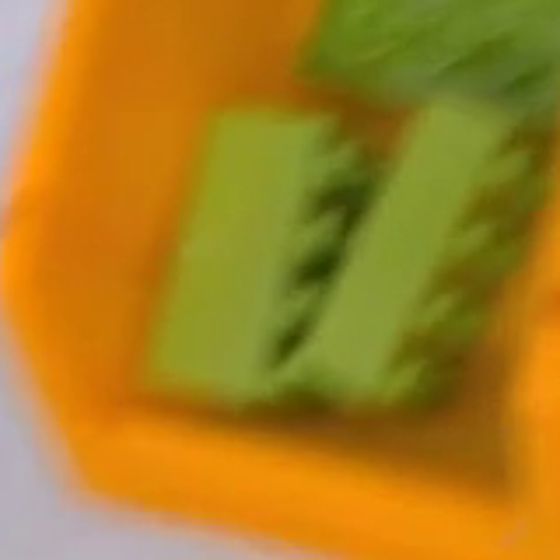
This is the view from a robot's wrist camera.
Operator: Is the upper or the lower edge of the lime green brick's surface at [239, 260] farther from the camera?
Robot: Upper.
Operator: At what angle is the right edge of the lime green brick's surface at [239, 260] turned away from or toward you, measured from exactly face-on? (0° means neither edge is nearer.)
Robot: 29° toward.
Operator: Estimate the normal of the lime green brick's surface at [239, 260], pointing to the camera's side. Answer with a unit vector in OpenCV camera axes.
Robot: (-0.45, -0.20, -0.87)
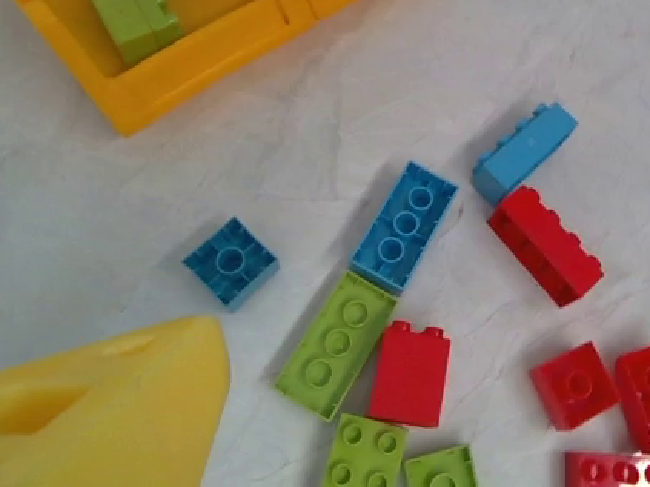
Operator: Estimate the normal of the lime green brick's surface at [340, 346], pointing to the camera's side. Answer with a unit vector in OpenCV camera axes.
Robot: (-0.06, -0.33, -0.94)
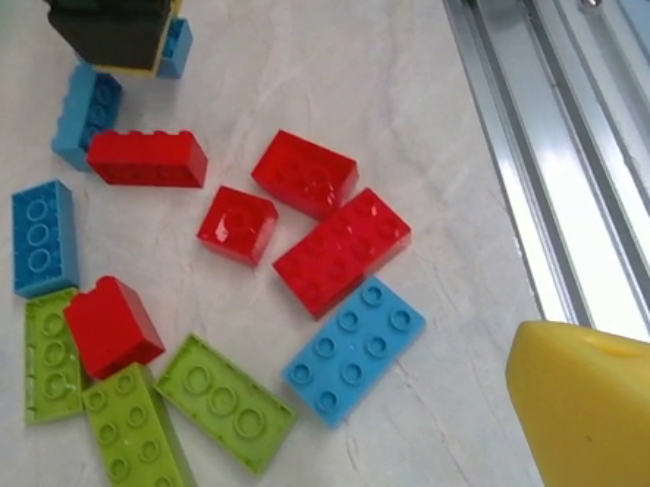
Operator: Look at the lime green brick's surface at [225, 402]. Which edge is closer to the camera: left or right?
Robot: Right.
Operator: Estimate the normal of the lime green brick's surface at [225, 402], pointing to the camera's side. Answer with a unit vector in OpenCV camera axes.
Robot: (-0.09, -0.36, -0.93)
